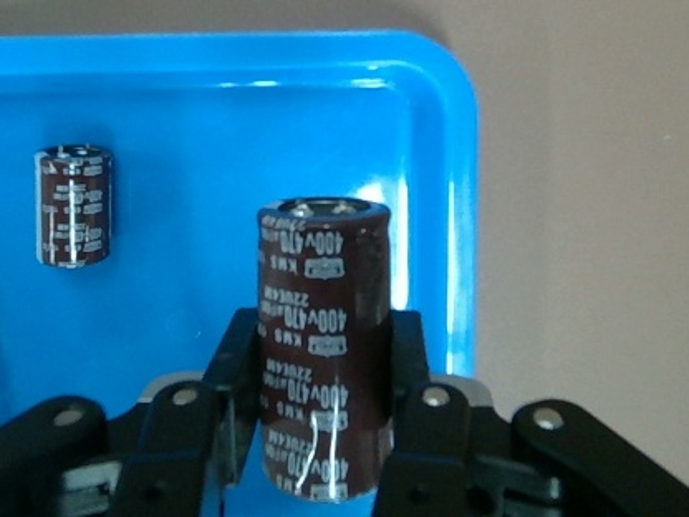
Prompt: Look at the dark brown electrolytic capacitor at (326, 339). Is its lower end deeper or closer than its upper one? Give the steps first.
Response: Ends: lower (328, 501); upper (324, 197)
Axis, upper to lower (right, down, forward): x=0.02, y=0.98, z=0.22
Result: deeper

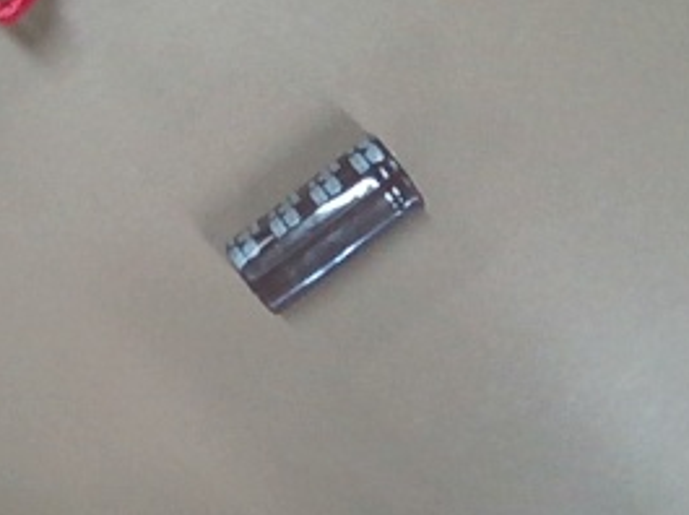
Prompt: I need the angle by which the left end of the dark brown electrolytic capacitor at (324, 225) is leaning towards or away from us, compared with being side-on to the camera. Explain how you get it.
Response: Ends: left (248, 283); right (401, 165)
Axis, right to left (right, down, forward): x=-0.79, y=0.61, z=0.04
Result: away from us by 2 deg

